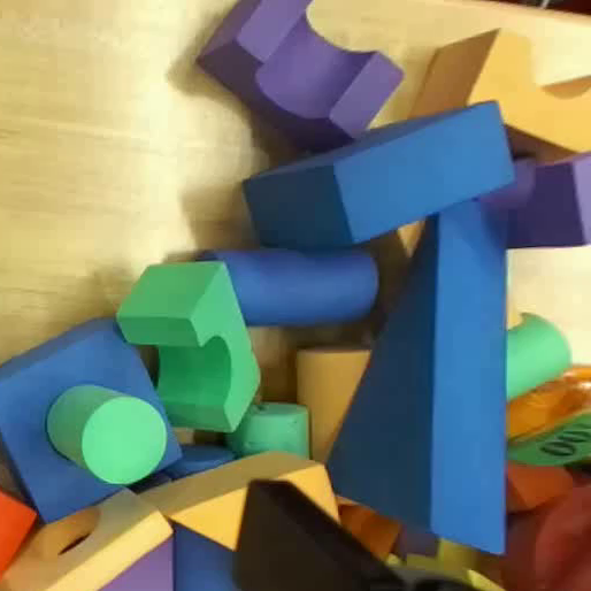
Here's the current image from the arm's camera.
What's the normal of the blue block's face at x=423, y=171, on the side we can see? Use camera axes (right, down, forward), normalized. [0.51, -0.03, -0.86]
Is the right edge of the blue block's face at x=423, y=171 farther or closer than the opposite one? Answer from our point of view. farther
